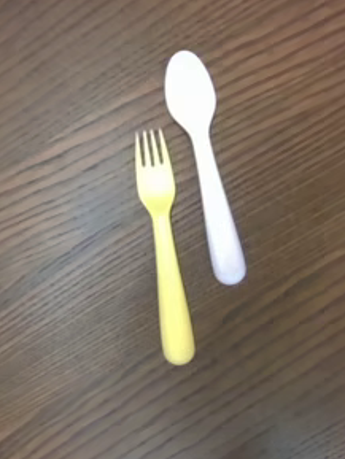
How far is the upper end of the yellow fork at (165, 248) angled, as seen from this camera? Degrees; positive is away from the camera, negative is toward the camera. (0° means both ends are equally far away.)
0
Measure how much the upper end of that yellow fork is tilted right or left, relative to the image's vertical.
left by 8 degrees
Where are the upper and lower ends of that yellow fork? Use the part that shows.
(148, 131) and (181, 364)
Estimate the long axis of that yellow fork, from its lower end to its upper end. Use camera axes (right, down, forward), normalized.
[-0.14, -0.99, 0.03]
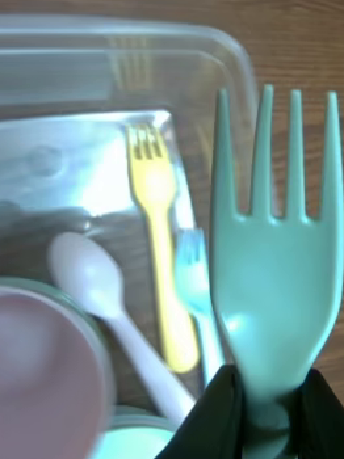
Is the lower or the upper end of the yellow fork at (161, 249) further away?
lower
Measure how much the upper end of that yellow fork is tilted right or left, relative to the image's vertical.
left by 8 degrees
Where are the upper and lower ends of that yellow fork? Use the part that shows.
(144, 125) and (180, 373)
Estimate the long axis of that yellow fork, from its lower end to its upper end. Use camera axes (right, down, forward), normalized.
[-0.13, -0.99, -0.10]
